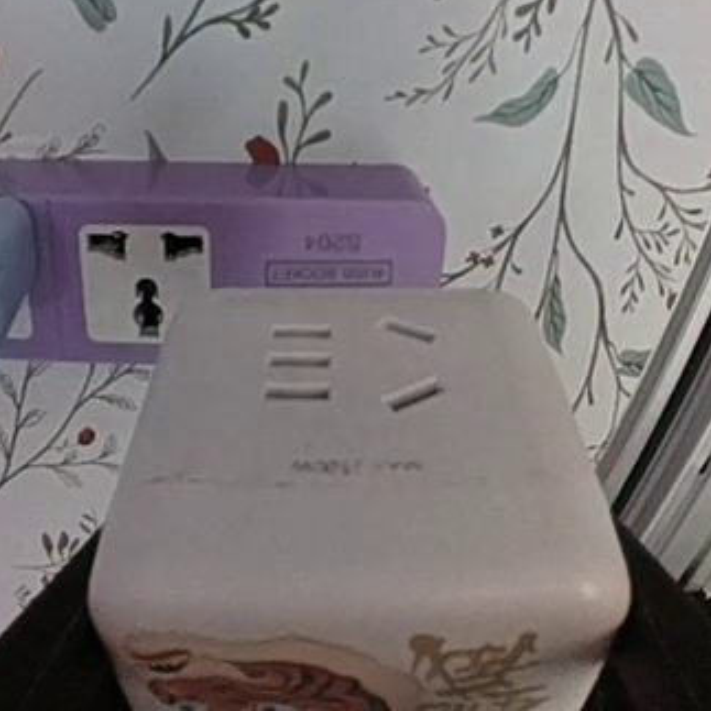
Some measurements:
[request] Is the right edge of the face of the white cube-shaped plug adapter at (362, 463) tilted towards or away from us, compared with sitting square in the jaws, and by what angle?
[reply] 1 deg away from us.
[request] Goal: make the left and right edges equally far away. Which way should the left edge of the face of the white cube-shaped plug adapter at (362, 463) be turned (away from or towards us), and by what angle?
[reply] Turn it 2 deg away from us.
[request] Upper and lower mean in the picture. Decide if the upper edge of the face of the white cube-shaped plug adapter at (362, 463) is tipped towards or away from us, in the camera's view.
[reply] Away from us.
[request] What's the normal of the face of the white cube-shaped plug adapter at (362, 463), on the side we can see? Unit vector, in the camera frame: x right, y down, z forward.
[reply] x=0.02, y=-0.80, z=-0.60
